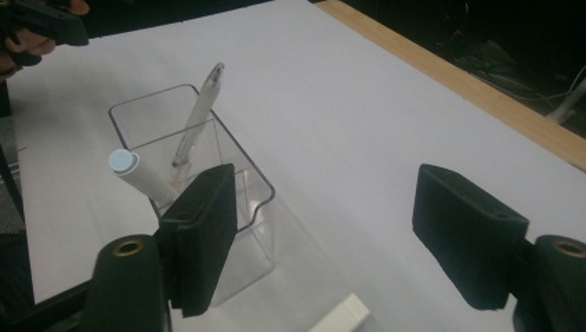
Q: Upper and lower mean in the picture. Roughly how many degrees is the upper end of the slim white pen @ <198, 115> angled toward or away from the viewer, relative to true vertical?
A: 4° away
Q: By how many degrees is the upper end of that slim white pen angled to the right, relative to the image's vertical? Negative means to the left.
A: 24
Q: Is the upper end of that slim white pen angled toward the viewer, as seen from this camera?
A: Yes
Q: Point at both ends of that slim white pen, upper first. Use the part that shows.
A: <221, 62> and <175, 167>
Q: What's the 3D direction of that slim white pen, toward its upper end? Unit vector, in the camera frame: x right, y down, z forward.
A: x=0.50, y=-0.72, z=-0.48
